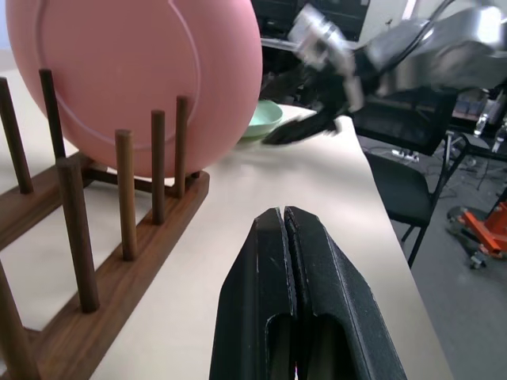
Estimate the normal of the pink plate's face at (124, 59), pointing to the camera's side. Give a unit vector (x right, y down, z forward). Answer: x=-0.19, y=0.50, z=-0.85
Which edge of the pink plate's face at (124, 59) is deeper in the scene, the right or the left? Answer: The left edge
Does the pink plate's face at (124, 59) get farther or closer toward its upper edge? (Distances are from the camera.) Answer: Closer
